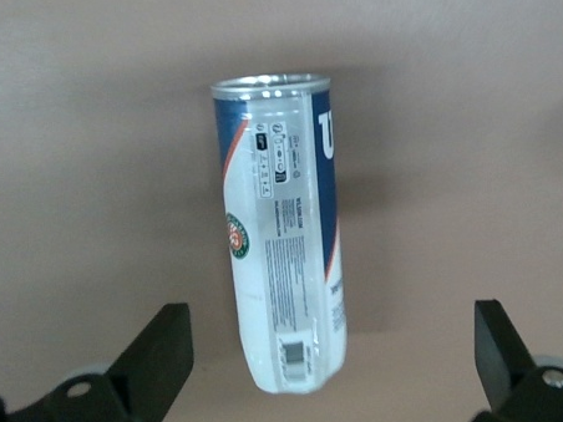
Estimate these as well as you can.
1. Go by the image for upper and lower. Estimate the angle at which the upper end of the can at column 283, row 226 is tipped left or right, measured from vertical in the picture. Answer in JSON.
{"direction": "left", "degrees": 7}
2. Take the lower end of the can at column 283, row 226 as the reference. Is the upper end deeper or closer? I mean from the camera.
Closer
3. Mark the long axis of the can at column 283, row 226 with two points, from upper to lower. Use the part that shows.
column 265, row 75 and column 303, row 393
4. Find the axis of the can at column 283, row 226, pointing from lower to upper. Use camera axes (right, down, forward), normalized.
[-0.12, -0.92, -0.38]
